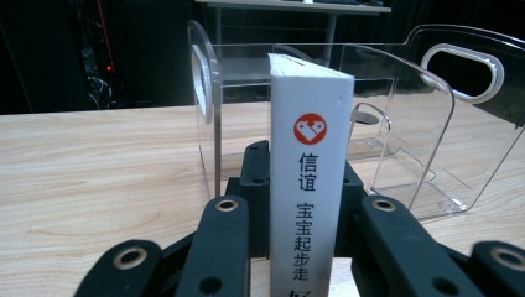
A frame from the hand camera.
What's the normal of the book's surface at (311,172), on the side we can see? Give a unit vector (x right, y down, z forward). (-0.05, 0.37, -0.93)
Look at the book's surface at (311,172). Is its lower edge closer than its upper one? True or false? false
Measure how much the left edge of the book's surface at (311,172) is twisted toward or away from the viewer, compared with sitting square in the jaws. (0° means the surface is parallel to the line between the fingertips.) away by 3°
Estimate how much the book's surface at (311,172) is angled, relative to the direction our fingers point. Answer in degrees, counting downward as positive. 5
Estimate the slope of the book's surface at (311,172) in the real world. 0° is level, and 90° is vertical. 81°
